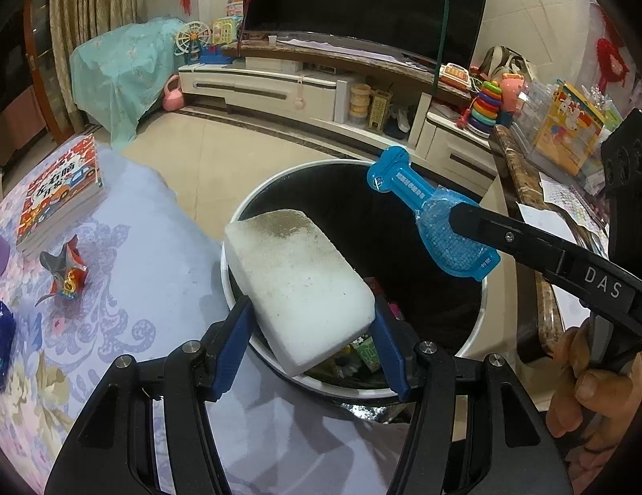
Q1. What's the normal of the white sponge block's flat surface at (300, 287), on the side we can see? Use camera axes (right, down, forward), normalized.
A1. [0.18, -0.63, -0.76]

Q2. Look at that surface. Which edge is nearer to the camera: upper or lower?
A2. the lower edge

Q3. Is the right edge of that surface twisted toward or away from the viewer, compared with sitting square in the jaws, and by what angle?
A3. 8° away from the viewer

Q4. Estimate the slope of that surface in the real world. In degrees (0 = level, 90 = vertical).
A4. 9°

